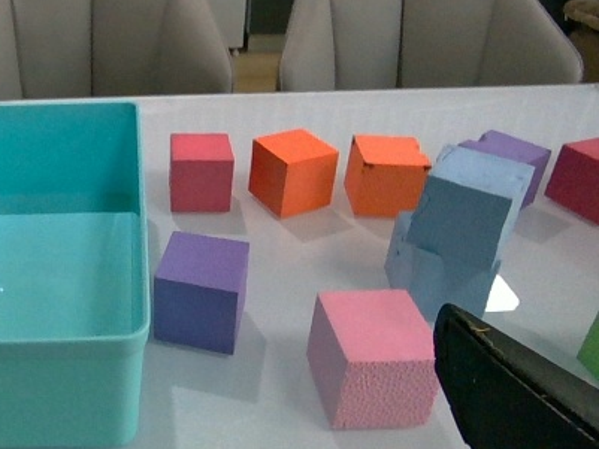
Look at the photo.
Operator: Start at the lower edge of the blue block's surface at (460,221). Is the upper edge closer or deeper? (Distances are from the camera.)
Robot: Closer
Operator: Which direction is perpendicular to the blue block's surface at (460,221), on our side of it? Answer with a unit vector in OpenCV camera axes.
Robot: x=-0.42, y=0.41, z=-0.81
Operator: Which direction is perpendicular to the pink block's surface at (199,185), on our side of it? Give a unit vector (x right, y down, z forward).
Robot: x=0.19, y=0.58, z=-0.79
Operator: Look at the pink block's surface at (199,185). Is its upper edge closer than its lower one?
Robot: Yes
